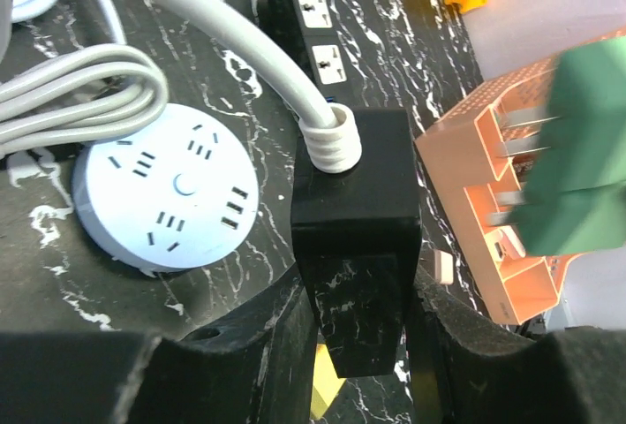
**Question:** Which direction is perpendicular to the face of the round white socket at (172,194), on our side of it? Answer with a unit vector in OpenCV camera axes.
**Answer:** [0.64, -0.16, -0.75]

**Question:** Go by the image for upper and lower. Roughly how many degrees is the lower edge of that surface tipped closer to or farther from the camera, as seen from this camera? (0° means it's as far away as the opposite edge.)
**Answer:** closer to the camera by 12°

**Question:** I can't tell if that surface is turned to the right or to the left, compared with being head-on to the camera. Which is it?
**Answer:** to the right

